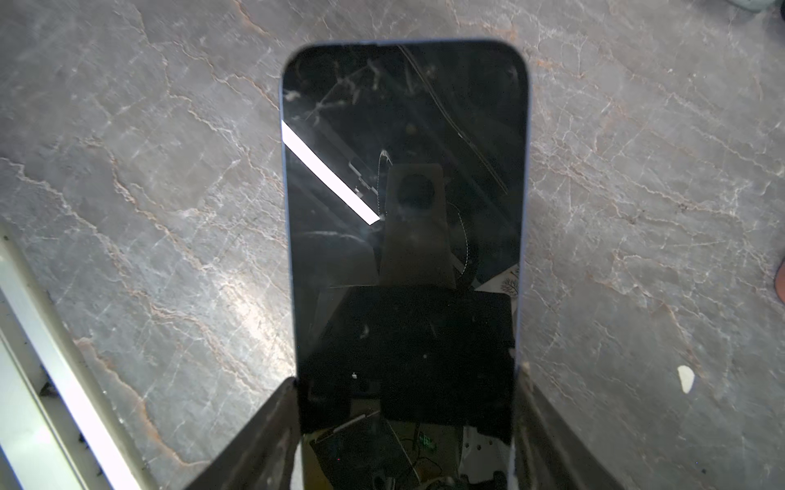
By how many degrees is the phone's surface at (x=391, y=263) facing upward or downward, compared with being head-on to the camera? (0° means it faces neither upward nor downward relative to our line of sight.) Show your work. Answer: Normal (right, down, forward): [-0.08, 0.15, -0.99]
Result: down by 12°
